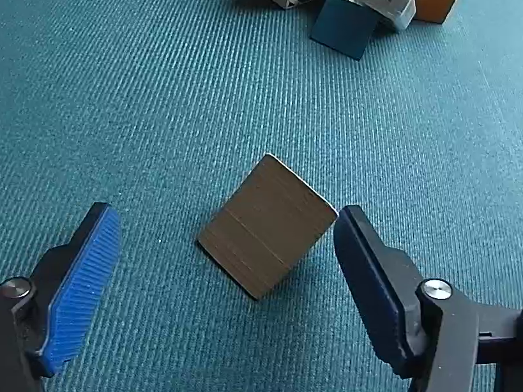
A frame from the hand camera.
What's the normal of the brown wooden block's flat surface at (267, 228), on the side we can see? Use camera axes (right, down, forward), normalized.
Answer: [-0.34, 0.13, -0.93]
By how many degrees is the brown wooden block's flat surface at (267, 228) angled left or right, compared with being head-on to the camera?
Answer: Left by 19°
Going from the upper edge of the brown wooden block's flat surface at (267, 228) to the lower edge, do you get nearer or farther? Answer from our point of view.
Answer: Farther
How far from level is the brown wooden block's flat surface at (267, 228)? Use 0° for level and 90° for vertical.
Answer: 45°
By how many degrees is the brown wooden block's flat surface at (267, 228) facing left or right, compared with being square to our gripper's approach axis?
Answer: Left by 27°
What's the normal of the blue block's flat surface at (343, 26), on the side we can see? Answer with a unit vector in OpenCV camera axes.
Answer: [-0.26, 0.29, -0.92]
